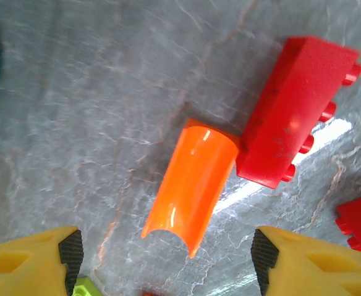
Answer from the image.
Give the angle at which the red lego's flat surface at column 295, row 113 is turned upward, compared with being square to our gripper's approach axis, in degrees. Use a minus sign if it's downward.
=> 2
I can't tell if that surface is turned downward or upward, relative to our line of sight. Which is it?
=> Down.
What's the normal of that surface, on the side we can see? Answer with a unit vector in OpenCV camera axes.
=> (-0.18, 0.41, -0.90)
